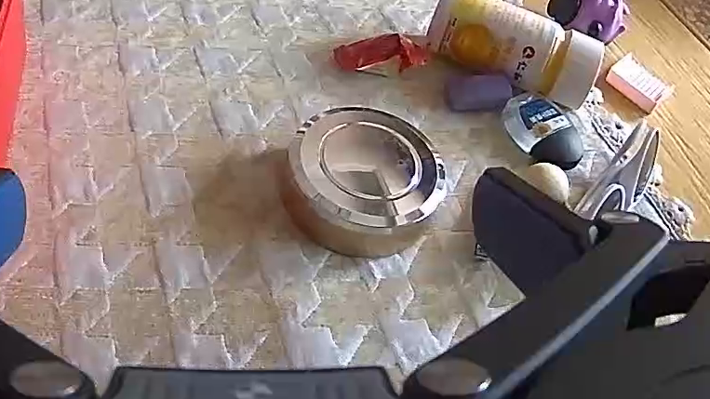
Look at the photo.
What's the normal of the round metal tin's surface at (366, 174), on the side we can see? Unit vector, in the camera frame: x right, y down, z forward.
x=0.22, y=-0.61, z=-0.76
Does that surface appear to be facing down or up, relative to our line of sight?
up
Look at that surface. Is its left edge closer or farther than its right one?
closer
